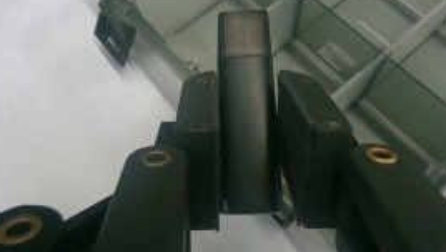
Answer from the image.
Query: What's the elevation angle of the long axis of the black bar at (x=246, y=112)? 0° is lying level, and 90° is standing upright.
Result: 11°.
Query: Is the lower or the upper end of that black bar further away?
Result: Upper.
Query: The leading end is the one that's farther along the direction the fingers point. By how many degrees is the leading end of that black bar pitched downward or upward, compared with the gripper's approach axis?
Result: Up by 60°.
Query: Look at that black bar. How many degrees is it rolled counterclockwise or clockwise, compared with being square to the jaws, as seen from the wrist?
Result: CCW by 2°.
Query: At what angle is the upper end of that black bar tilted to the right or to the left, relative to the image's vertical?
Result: Left by 2°.
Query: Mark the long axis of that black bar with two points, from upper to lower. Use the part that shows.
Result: (x=242, y=11) and (x=250, y=212)
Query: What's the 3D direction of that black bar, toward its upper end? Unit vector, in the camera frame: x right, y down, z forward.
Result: (-0.02, -0.98, 0.18)
